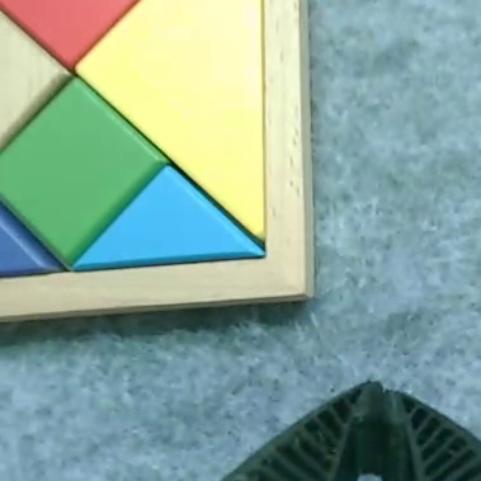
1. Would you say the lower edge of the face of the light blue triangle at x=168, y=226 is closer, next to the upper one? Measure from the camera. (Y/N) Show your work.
Normal (right, down, forward): (-0.38, -0.18, -0.91)
Result: Y
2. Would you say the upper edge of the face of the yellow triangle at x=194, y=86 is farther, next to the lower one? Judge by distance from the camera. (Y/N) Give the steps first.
Normal (right, down, forward): (-0.37, -0.22, -0.90)
Result: Y
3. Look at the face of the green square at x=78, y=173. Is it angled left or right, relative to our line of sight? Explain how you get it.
Normal (right, down, forward): (-0.38, -0.21, -0.90)
Result: left
